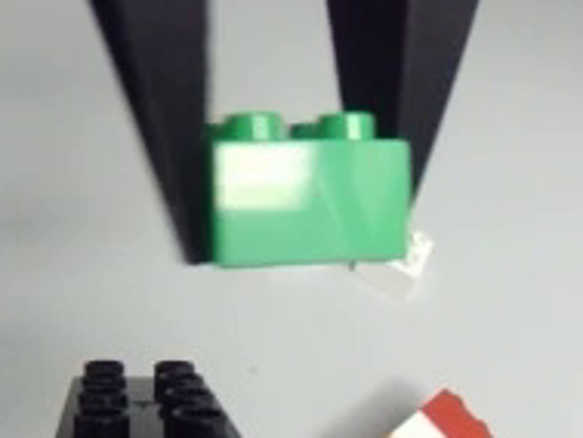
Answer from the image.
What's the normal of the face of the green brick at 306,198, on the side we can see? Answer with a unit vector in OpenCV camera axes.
x=0.30, y=0.07, z=-0.95

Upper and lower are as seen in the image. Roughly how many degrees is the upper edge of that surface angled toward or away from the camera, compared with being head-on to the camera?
2° toward the camera

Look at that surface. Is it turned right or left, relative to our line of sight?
right

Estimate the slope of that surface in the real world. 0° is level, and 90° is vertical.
48°

